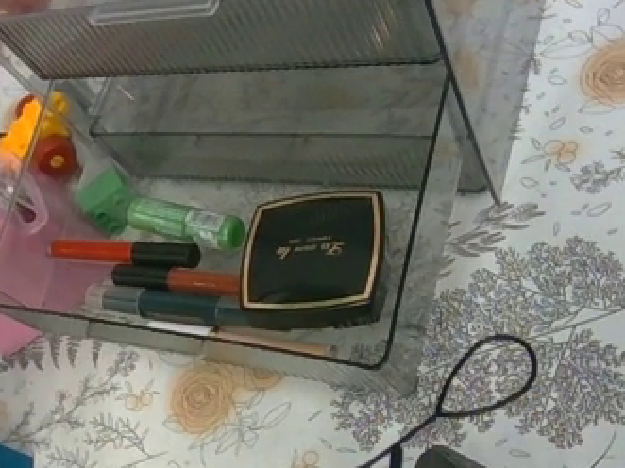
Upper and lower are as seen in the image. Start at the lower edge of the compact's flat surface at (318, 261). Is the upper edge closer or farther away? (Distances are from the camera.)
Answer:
Farther away.
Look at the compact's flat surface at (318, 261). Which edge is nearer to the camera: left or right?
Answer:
Right.
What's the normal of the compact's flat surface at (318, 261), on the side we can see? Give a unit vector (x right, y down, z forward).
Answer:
x=-0.27, y=-0.55, z=-0.79
